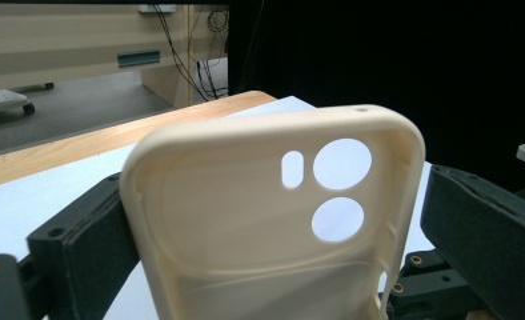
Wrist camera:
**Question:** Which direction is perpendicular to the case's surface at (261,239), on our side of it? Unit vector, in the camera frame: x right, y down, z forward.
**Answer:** x=0.19, y=0.37, z=-0.91

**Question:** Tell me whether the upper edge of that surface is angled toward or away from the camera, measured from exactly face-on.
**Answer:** toward

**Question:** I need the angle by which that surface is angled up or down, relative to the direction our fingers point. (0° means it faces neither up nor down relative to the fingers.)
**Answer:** down by 5 deg

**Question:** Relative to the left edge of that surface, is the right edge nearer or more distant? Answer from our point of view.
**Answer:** more distant

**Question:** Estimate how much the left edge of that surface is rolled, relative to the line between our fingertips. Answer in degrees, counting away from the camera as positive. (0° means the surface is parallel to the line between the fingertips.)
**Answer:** -10

